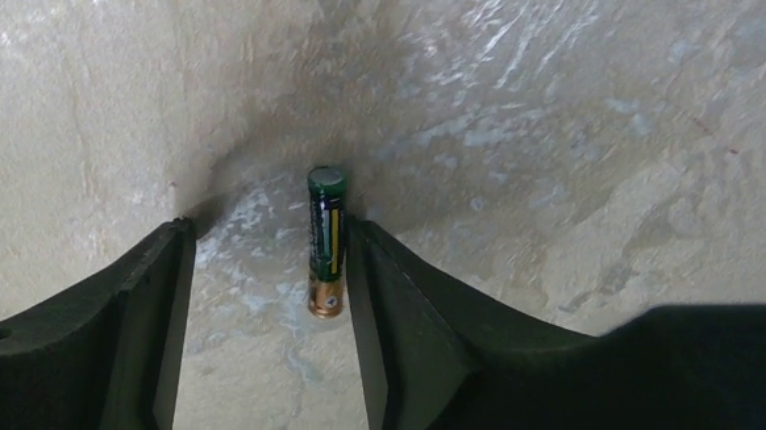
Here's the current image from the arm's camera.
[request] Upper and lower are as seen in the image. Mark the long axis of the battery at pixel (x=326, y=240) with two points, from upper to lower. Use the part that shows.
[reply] (x=327, y=166) and (x=325, y=317)
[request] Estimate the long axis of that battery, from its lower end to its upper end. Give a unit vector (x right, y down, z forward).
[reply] [0.07, -0.81, -0.58]
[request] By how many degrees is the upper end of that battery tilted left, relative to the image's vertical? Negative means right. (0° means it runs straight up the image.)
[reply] -1
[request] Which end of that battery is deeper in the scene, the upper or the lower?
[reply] Lower
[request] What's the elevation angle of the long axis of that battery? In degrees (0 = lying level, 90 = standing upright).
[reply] 1°
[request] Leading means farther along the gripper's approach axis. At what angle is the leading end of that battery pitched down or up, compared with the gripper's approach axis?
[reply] Up by 70°
